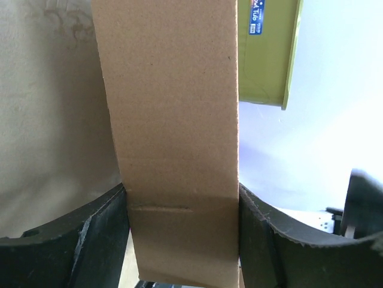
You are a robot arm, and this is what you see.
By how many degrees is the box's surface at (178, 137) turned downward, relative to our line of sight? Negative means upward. 15
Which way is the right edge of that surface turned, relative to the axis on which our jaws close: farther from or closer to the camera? Closer.
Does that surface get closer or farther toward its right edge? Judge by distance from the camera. Closer.
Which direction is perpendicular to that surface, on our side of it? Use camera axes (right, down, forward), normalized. [-0.17, 0.28, -0.94]
